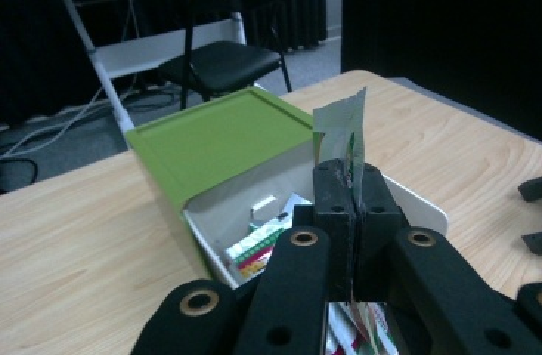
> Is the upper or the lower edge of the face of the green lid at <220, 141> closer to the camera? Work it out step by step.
Normal (right, down, forward): [-0.12, -0.79, -0.61]
Result: The lower edge
